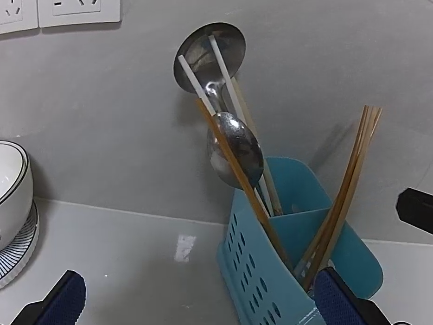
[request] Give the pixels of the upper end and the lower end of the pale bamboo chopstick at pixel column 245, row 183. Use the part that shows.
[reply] column 197, row 99 and column 289, row 270
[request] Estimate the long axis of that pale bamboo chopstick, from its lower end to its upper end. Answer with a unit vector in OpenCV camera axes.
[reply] [-0.48, -0.86, -0.18]
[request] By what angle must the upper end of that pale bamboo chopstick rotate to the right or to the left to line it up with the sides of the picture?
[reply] turn it right by 28°
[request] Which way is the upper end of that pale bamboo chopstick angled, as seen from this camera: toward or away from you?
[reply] toward
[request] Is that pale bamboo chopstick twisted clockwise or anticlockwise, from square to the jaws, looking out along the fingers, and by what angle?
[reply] anticlockwise by 30°
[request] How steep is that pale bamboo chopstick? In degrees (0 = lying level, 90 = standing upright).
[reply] 46°
